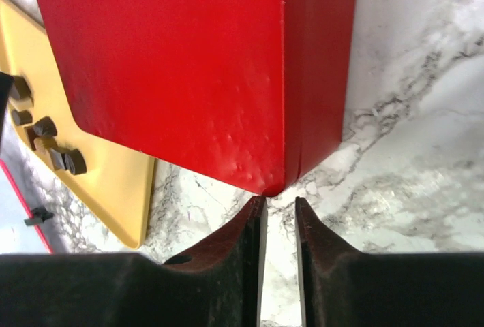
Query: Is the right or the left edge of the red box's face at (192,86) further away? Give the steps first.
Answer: Normal (right, down, forward): x=-0.65, y=0.33, z=-0.69
Result: the left edge
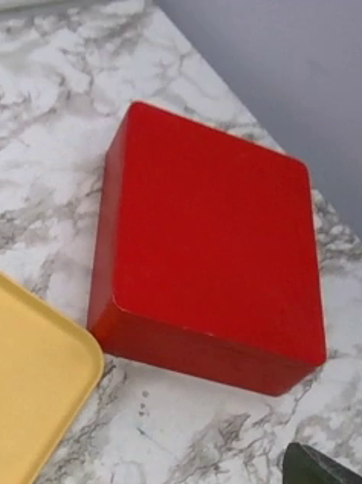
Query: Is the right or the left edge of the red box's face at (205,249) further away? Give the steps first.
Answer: Normal (right, down, forward): x=0.41, y=-0.59, z=-0.69
Result: the right edge
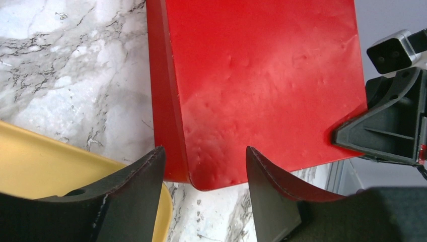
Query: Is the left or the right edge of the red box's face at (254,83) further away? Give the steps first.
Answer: Normal (right, down, forward): x=0.33, y=-0.06, z=-0.94
Result: the right edge
